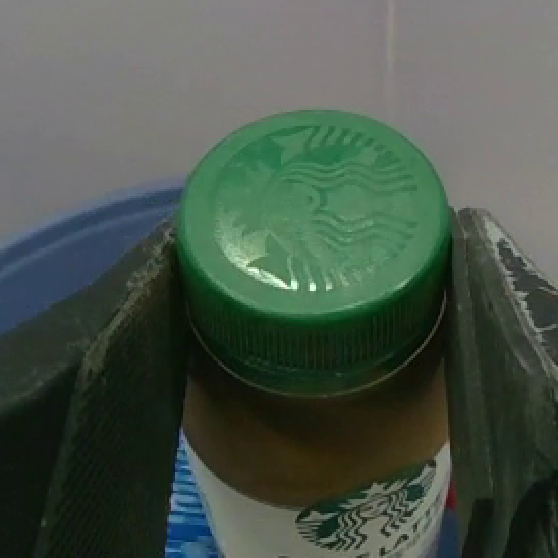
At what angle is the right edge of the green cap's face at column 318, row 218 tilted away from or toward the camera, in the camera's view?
Toward the camera by 3 deg.
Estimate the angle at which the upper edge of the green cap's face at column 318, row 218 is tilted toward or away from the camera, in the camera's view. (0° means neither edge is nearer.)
Away from the camera by 40 deg.
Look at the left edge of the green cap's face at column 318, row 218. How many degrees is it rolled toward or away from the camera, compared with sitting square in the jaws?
0 deg.
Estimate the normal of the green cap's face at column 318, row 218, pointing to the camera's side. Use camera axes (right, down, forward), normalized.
[-0.08, -0.59, -0.81]
